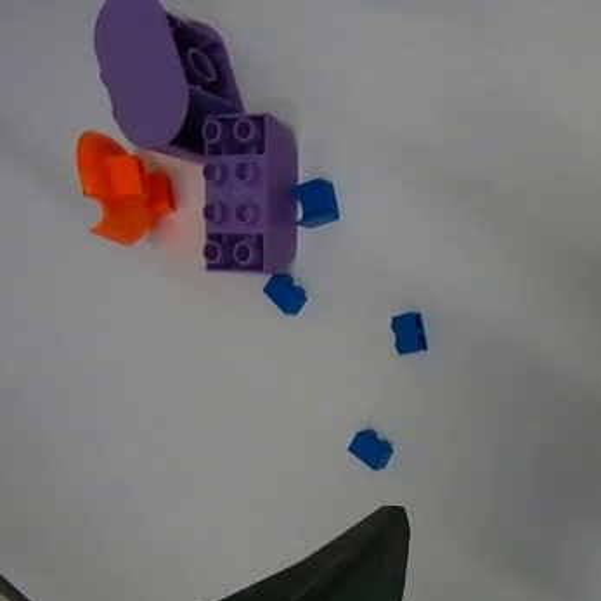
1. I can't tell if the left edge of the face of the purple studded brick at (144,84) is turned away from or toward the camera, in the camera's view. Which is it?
away from the camera
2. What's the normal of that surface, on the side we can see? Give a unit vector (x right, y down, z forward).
[-0.60, -0.05, -0.80]
